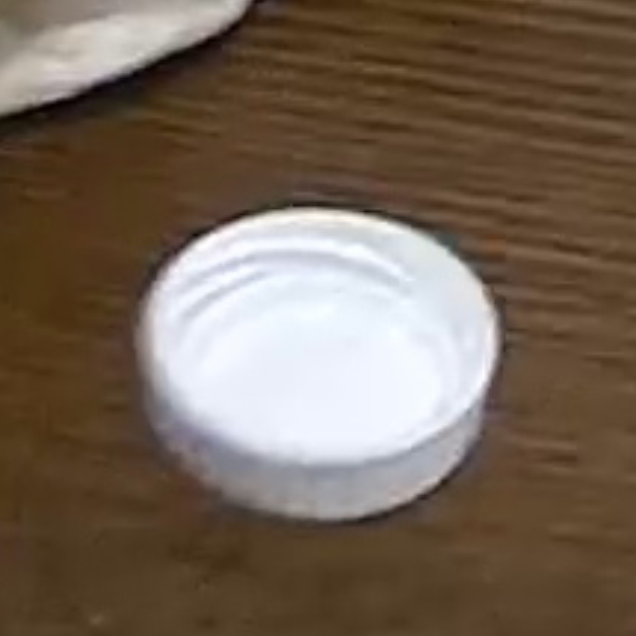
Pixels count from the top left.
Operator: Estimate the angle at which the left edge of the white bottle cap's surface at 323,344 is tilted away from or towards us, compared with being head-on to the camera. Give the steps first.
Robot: Normal (right, down, forward): (0.04, -0.63, -0.78)
Result: 3 deg towards.
